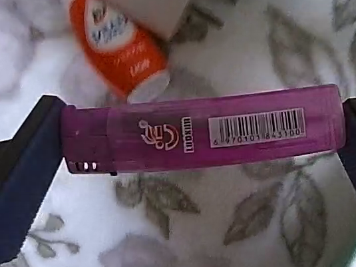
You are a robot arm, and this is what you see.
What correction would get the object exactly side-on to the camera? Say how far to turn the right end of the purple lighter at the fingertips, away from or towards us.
0°
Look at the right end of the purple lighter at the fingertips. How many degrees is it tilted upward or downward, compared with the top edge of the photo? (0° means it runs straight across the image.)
6° up
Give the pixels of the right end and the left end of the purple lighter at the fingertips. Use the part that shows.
[343, 112] and [56, 145]
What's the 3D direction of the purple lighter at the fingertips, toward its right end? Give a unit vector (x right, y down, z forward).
(0.99, -0.11, -0.05)
